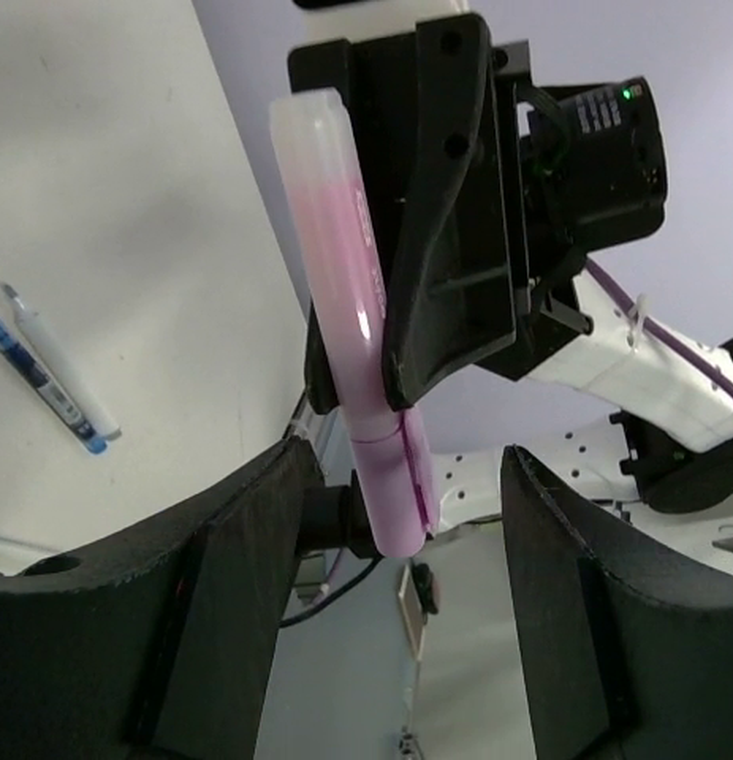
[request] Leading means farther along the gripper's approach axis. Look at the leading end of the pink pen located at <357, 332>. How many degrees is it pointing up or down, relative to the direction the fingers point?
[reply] up by 65 degrees
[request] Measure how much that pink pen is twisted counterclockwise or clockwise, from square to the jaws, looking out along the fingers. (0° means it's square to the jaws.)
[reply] counterclockwise by 11 degrees
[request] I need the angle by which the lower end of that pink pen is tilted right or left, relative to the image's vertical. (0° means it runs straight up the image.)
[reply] right by 13 degrees
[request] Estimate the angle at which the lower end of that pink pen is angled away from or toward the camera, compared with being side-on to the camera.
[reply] away from the camera by 21 degrees
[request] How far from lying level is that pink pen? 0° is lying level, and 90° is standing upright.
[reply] 3 degrees
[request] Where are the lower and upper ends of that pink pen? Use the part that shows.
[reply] <408, 556> and <302, 93>
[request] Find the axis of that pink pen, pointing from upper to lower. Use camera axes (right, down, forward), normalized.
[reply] x=0.21, y=0.90, z=0.39
